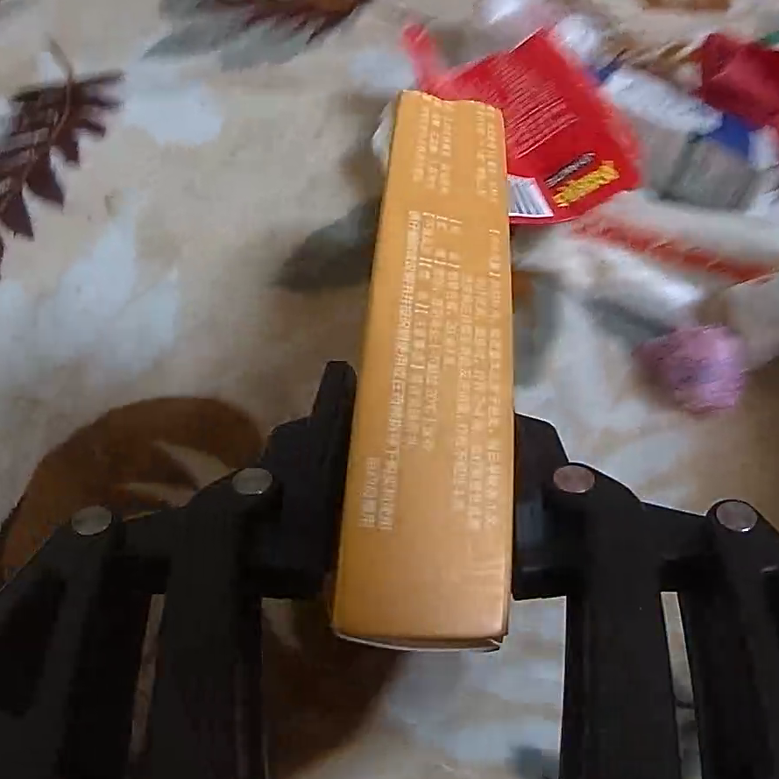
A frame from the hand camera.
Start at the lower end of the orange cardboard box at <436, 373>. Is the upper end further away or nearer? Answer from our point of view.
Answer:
Further away
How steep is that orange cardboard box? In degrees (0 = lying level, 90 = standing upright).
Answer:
4°
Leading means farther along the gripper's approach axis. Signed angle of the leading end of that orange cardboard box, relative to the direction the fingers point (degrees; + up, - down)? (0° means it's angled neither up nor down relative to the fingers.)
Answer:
40
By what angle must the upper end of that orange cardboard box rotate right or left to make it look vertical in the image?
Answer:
Turn it 3° left
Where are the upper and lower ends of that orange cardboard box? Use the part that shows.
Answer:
<447, 93> and <420, 649>
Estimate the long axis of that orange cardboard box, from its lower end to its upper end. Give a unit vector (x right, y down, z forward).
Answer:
(0.08, -0.95, 0.31)
